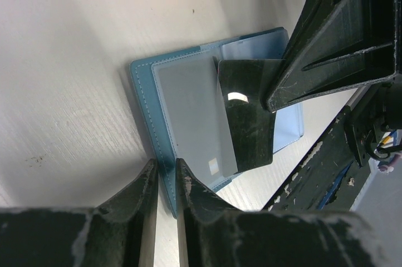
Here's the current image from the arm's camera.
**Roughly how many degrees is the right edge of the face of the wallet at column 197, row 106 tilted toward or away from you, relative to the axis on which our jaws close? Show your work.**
Normal (right, down, forward): [0.63, 0.06, -0.78]
Line between the fingertips: [0.99, -0.01, 0.13]
Result: Away by 31°.

